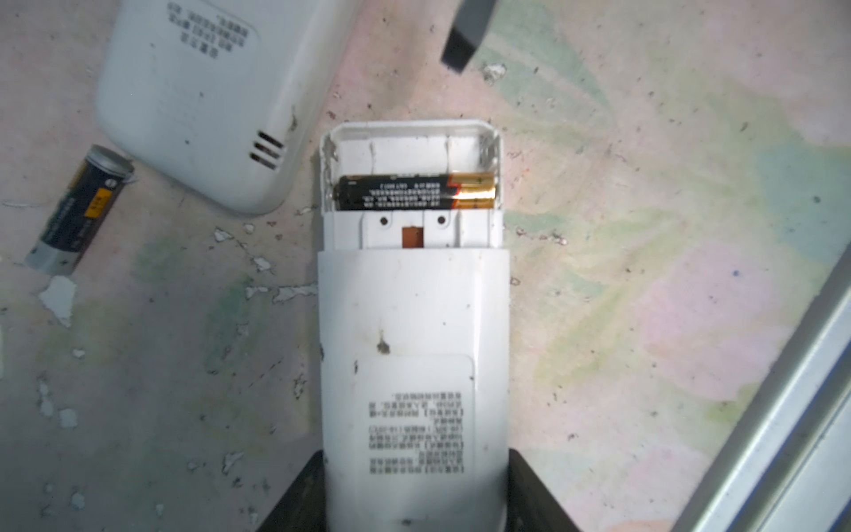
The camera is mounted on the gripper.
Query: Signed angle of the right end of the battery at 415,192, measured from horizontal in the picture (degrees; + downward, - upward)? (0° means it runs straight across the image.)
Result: 0
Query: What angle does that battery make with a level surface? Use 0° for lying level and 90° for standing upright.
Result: 2 deg
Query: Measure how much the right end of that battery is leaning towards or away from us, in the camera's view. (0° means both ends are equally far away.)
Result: 0 deg
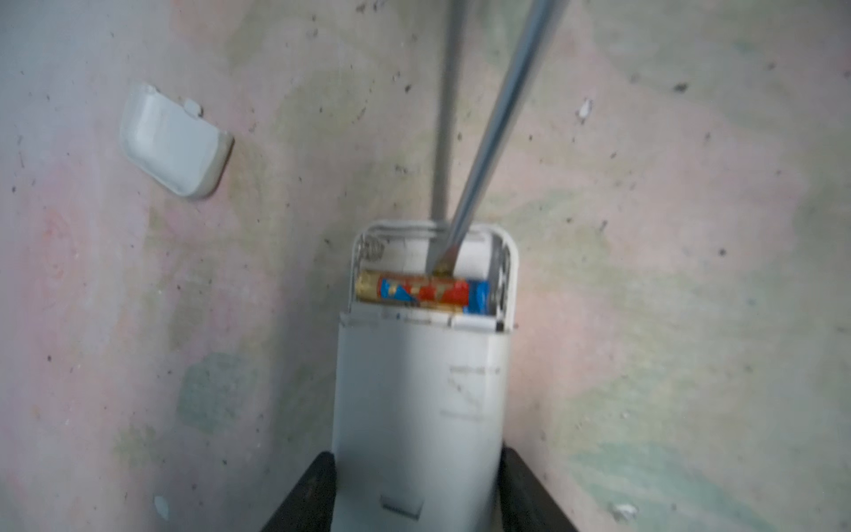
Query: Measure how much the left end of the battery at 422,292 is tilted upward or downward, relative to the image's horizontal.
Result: up by 7 deg
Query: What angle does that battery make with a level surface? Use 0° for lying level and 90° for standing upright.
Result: 1 deg
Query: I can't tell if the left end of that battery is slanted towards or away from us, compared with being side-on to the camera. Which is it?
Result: away
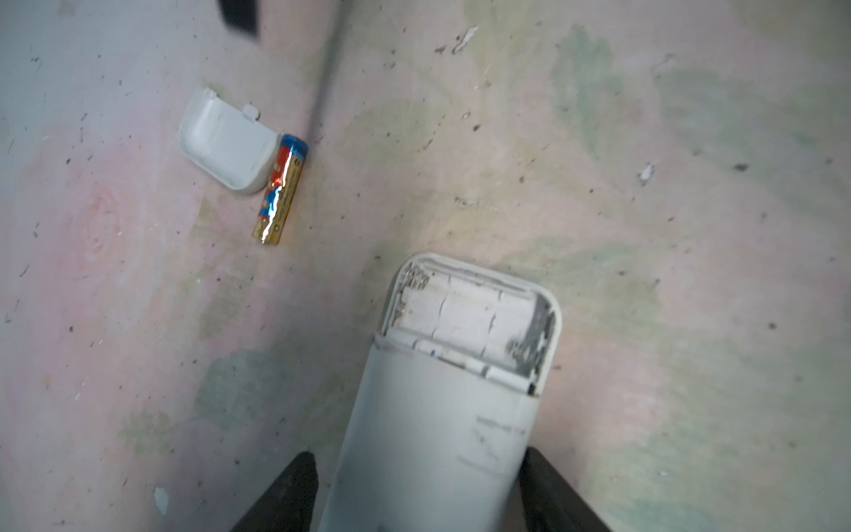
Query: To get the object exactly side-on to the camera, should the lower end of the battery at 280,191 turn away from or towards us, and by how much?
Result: turn it away from us by 4 deg
